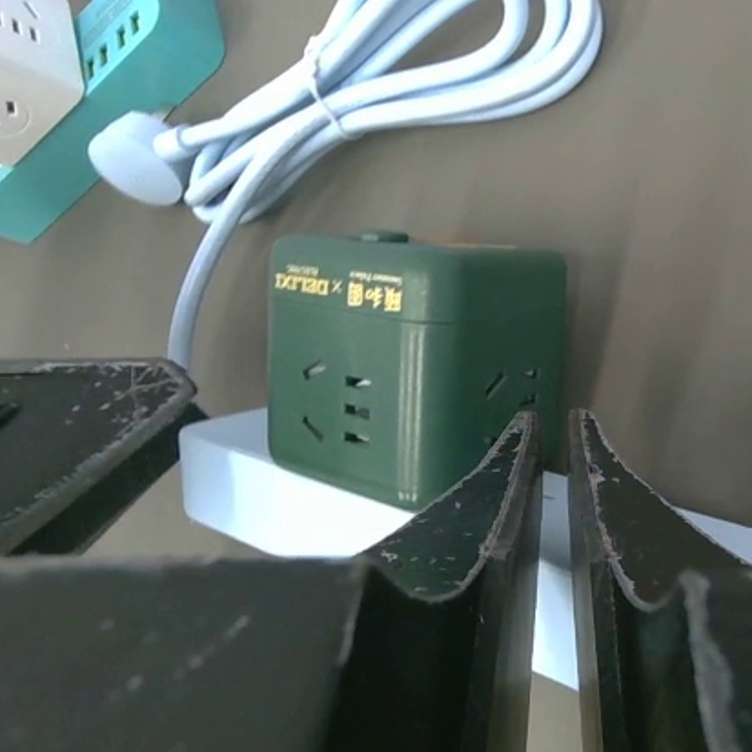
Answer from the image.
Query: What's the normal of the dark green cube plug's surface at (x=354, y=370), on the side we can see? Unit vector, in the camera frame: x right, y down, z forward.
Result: [-0.70, 0.11, -0.70]
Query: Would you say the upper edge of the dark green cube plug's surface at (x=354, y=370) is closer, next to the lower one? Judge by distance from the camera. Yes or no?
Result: Yes.
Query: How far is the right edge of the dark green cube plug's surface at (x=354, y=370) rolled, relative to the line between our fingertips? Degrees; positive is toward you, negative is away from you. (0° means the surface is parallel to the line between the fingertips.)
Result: 30
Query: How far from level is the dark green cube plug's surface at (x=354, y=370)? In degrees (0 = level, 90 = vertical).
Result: 15 degrees.
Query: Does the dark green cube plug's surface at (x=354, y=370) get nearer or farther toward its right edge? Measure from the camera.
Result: Nearer.
